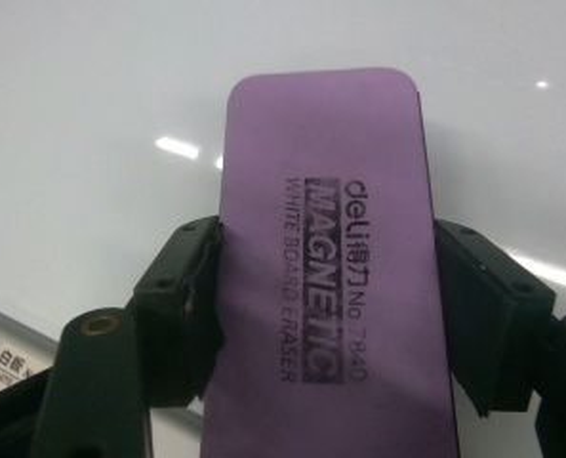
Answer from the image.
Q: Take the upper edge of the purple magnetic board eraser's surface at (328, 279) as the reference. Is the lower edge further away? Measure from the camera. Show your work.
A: Normal (right, down, forward): x=-0.12, y=-0.27, z=-0.96
Result: No
